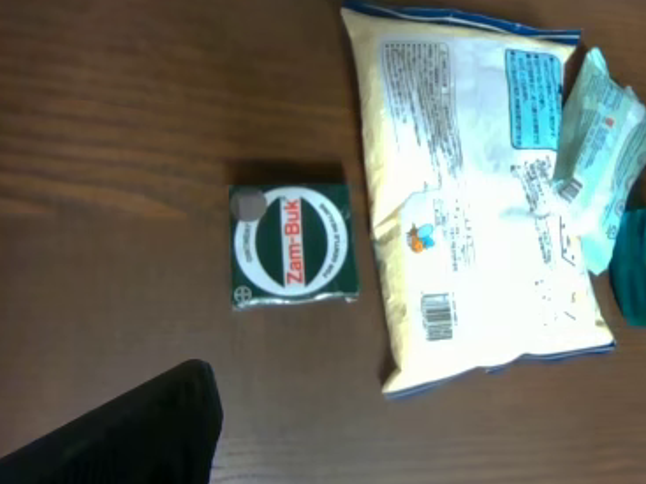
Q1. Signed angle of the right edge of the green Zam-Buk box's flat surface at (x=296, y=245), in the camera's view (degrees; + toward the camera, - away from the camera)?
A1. -4

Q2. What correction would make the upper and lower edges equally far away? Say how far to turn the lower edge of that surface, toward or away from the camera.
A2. turn it 5 degrees away from the camera

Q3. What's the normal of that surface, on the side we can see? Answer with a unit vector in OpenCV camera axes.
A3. x=0.10, y=-0.09, z=-0.99

